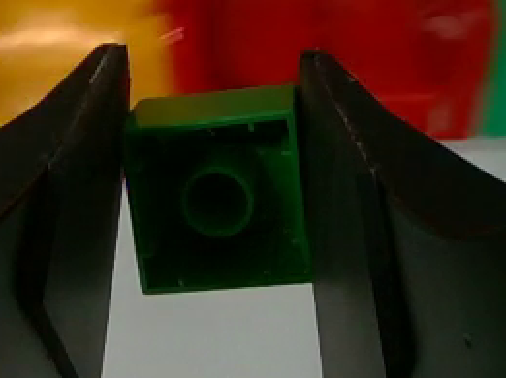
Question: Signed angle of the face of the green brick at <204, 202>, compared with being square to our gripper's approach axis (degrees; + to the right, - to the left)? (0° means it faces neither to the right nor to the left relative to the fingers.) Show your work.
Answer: Normal (right, down, forward): x=0.02, y=0.36, z=-0.93
Fingers: x=-0.02, y=-0.91, z=0.41
Result: -1

